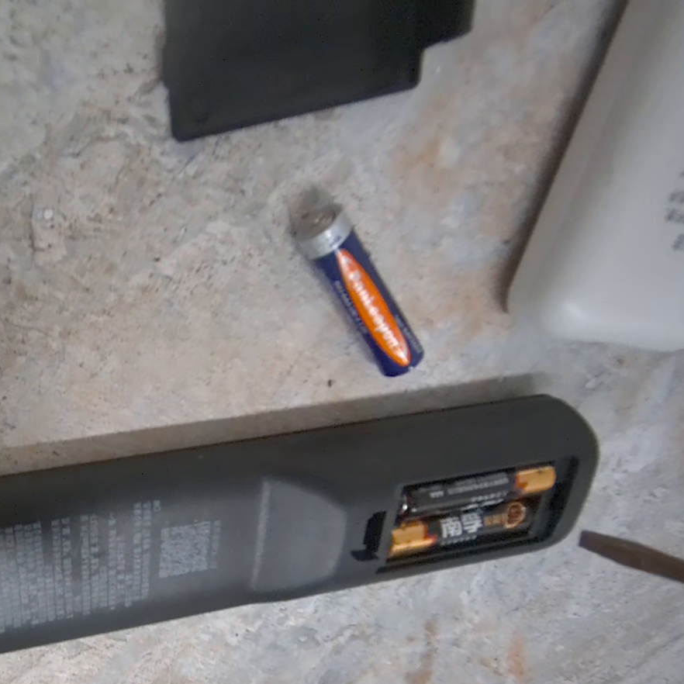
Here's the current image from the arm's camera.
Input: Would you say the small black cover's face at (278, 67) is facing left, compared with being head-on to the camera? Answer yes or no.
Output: no
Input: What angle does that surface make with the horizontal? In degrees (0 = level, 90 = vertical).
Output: 2 degrees
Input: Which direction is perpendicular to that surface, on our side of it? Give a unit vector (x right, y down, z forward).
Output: [0.62, 0.23, -0.75]
